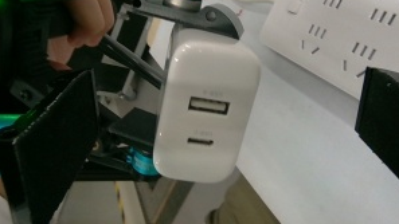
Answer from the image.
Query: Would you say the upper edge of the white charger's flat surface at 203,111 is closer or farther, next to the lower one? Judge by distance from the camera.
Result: closer
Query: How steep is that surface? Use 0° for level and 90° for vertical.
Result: 64 degrees
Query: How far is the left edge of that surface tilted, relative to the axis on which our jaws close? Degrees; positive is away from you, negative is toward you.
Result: 0
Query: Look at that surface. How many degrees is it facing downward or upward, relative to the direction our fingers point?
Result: up by 3 degrees
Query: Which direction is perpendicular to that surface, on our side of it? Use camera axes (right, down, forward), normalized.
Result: x=0.02, y=0.42, z=-0.91
